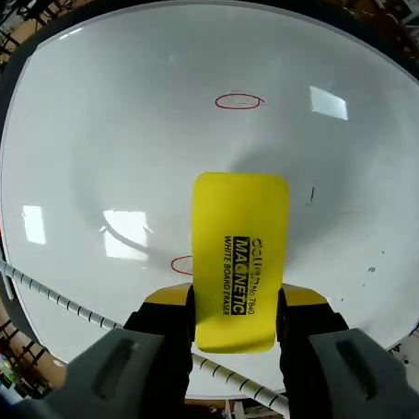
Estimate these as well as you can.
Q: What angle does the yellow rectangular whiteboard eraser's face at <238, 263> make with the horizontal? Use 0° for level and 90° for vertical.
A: 10°
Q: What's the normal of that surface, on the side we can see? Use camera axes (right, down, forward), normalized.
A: x=-0.08, y=-0.03, z=-1.00
